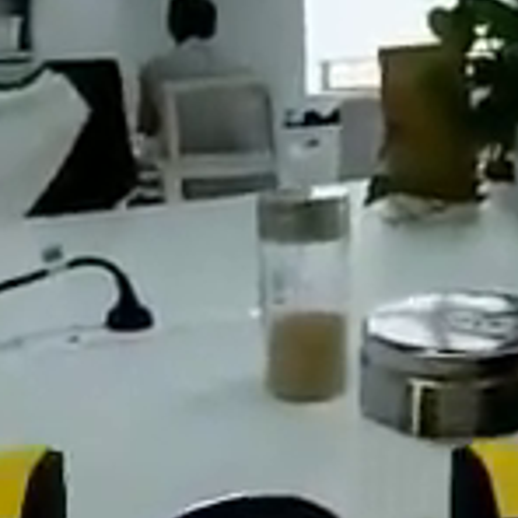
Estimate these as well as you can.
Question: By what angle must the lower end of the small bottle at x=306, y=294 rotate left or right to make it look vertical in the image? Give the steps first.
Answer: Ends: lower x=309, y=401; upper x=303, y=187
Result: Turn it 2 degrees left

